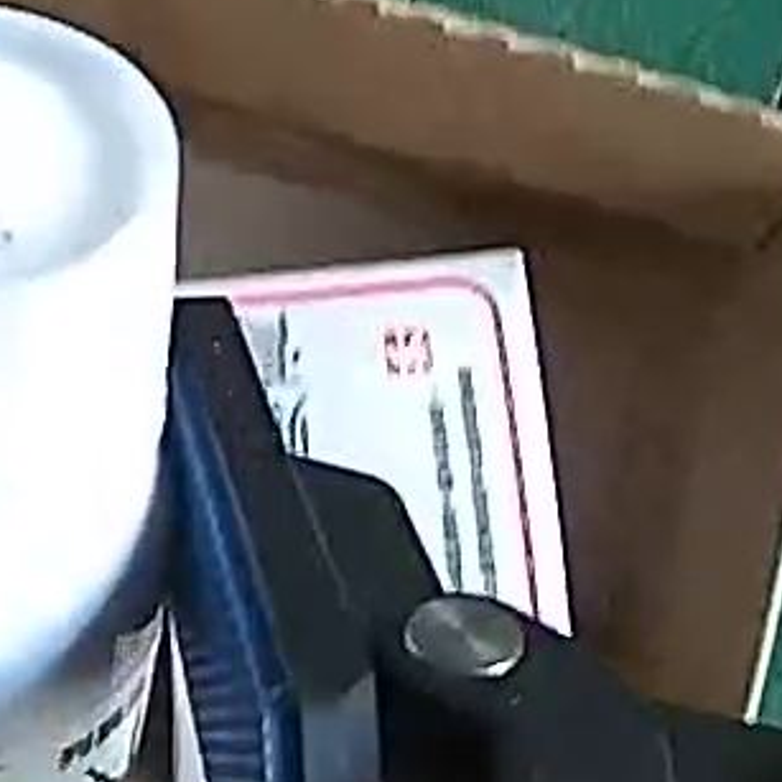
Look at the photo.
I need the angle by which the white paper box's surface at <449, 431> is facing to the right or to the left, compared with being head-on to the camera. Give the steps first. Normal (right, down, forward): (0.18, -0.20, -0.96)
Result: to the right by 13 deg
